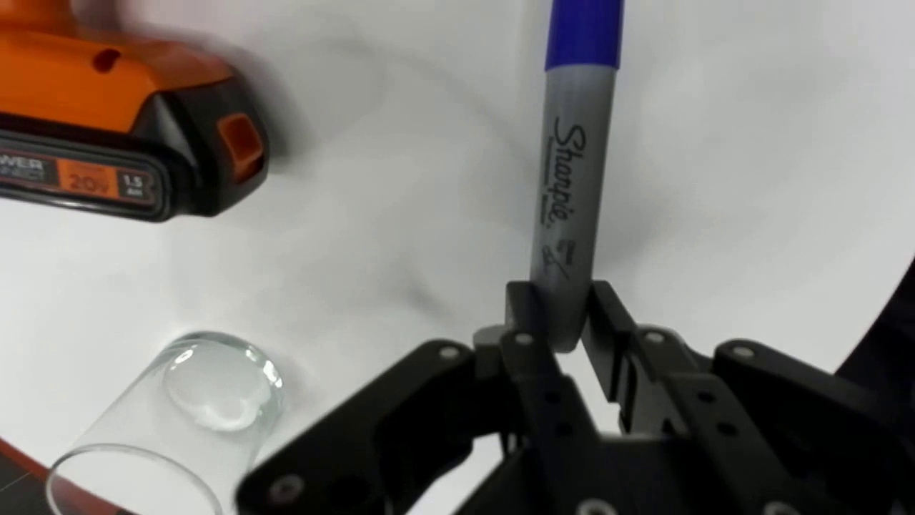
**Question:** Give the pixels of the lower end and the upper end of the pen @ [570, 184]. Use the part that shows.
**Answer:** [554, 351] and [588, 0]

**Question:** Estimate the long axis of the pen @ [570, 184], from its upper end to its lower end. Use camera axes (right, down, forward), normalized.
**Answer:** x=-0.04, y=0.96, z=0.26

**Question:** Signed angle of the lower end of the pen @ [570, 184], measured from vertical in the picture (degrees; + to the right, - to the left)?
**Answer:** -6

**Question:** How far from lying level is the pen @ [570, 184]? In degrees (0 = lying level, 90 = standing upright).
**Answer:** 13 degrees

